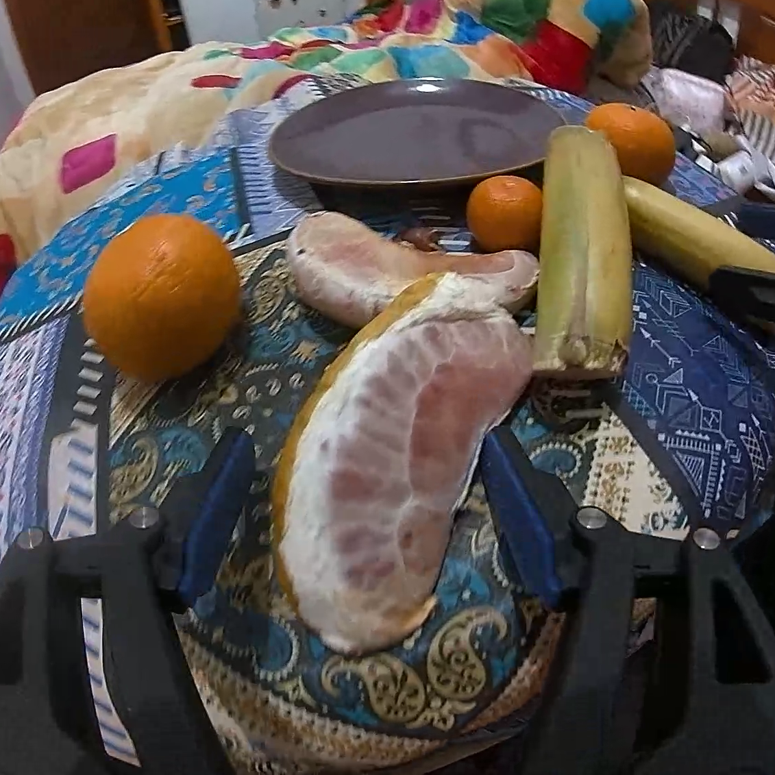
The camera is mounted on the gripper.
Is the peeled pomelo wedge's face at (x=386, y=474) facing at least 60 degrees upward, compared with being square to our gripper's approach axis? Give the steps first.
Normal (right, down, forward): (0.35, -0.24, -0.90)
Fingers: (-0.05, -0.40, 0.91)
Result: no
